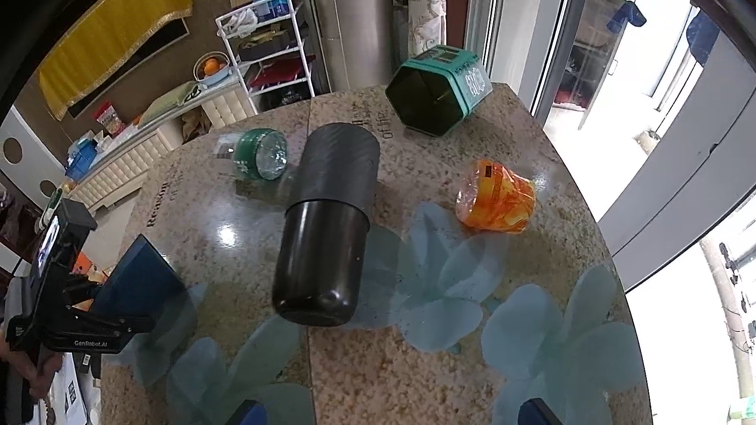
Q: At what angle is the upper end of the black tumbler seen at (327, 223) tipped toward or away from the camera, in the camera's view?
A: away by 28 degrees
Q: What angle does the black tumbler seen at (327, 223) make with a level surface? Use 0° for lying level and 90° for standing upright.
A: 8 degrees
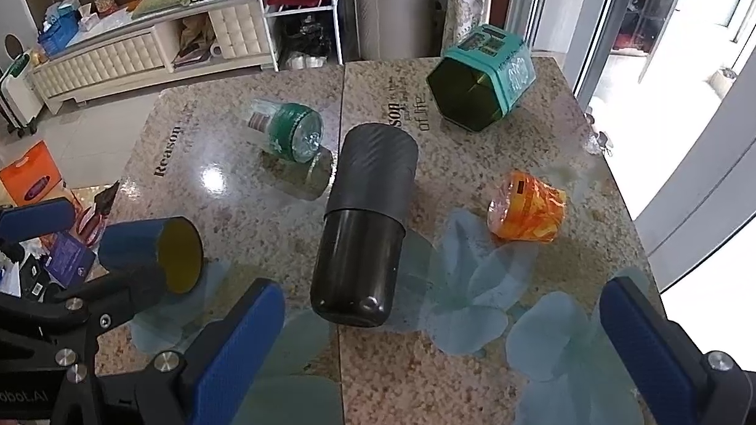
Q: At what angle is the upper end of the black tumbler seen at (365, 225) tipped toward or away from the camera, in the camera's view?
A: away by 22 degrees
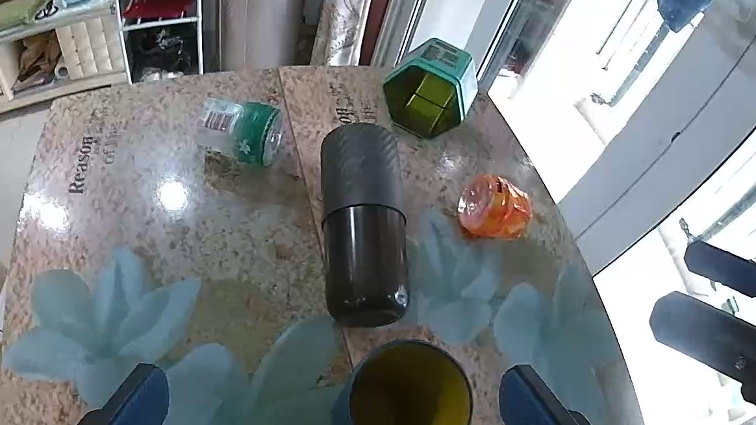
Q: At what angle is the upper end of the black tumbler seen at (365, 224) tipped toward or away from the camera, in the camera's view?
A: away by 27 degrees
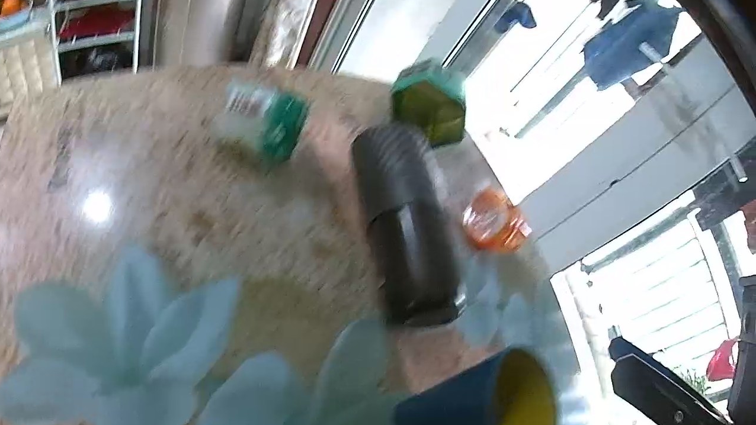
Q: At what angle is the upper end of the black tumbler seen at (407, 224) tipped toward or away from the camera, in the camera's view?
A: away by 26 degrees
